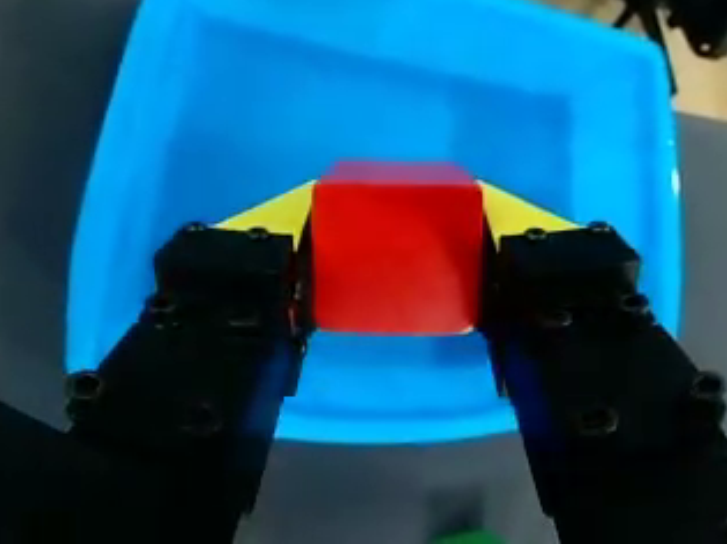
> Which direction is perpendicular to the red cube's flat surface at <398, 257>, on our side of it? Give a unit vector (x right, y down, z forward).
[-0.08, 0.23, -0.97]
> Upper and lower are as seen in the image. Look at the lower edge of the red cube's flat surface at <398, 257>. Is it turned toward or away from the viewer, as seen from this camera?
Away
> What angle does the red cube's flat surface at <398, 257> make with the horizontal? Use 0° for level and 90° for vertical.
23°
